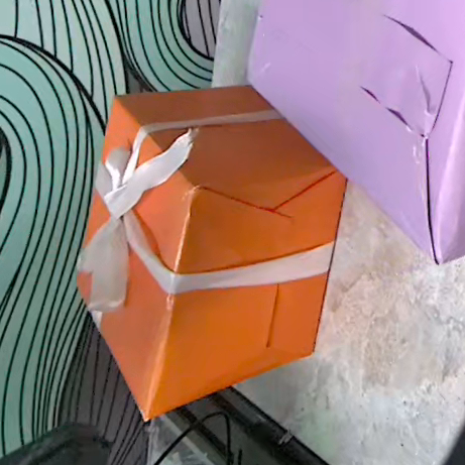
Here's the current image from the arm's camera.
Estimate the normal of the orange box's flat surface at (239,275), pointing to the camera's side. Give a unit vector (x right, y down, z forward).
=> [0.31, 0.38, -0.87]
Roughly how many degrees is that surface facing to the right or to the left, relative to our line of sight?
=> right by 21 degrees
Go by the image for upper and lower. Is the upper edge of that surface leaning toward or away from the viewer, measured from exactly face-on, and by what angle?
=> toward by 26 degrees
